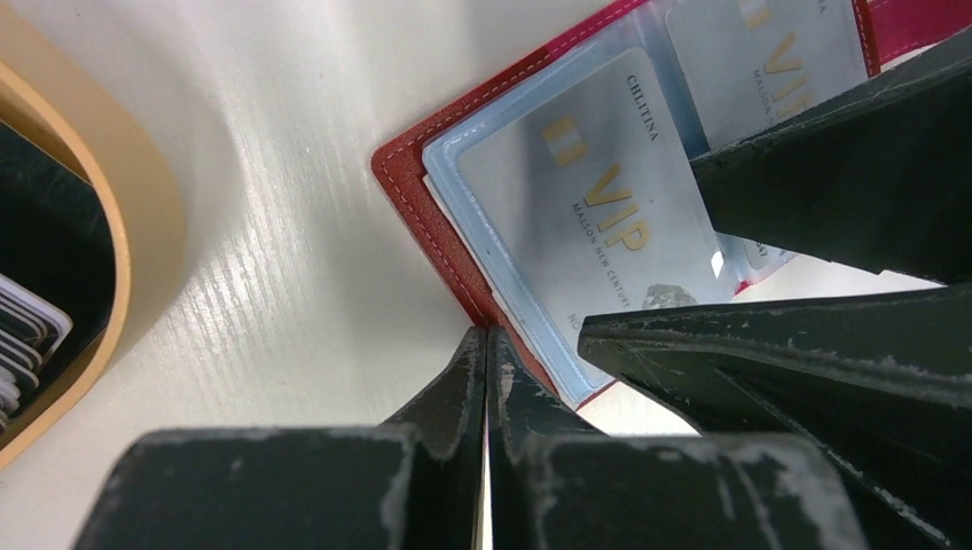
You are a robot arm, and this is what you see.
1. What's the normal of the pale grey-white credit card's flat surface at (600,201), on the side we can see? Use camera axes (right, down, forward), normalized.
x=0.12, y=0.31, z=-0.94
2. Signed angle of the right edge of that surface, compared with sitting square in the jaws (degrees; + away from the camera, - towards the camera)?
8
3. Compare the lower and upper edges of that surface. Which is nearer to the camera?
the upper edge
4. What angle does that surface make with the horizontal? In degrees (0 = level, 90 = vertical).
9 degrees
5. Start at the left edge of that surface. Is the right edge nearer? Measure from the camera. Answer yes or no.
no
